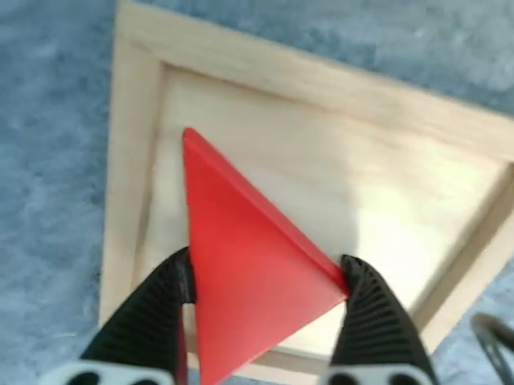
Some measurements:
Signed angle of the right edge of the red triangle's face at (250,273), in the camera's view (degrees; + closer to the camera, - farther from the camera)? 10
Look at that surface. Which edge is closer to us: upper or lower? upper
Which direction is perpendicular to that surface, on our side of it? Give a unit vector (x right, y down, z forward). x=-0.12, y=0.42, z=-0.90
